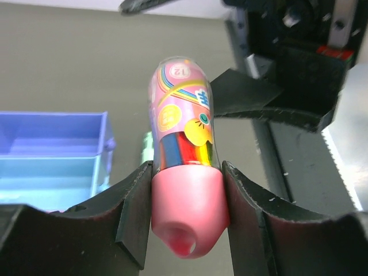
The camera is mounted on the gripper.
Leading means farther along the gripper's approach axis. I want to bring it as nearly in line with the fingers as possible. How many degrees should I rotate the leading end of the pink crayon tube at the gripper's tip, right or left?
turn it 5 degrees right
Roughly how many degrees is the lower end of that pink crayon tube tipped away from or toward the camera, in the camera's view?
35 degrees toward
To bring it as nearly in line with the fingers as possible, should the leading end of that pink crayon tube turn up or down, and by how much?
turn it 7 degrees down
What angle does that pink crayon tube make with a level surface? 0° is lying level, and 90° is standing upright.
3 degrees
